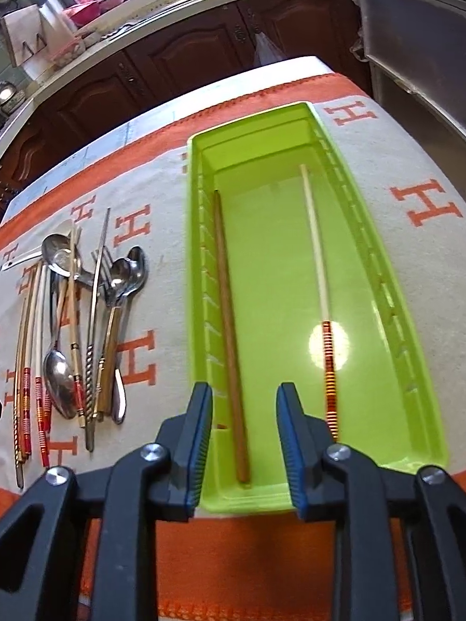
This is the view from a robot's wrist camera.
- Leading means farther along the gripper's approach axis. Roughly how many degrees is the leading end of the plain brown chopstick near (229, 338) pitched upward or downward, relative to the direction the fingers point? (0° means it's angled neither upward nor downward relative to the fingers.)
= 48 deg up.
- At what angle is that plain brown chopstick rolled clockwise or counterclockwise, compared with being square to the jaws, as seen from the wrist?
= 9 deg CCW.
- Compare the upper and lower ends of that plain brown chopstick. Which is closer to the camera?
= Lower.
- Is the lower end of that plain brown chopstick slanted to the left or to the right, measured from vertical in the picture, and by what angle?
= 6 deg right.
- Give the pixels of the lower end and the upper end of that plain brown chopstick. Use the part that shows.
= (245, 484) and (215, 191)
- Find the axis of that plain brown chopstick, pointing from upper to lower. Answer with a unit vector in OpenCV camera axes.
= (0.10, 0.89, -0.45)
